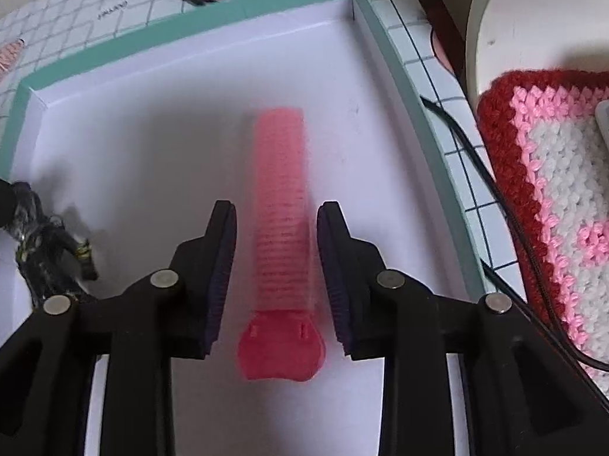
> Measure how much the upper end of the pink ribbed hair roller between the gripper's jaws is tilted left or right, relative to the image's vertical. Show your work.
Ends: upper 280,107; lower 283,382
Result: 1° left
